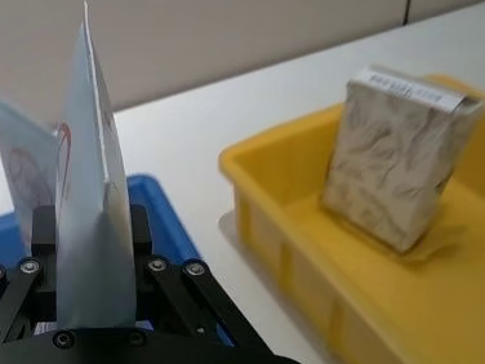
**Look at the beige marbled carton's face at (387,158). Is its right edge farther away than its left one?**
no

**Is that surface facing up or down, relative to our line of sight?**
down

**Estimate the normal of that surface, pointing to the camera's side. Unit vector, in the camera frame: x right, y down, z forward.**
x=-0.70, y=0.39, z=-0.59

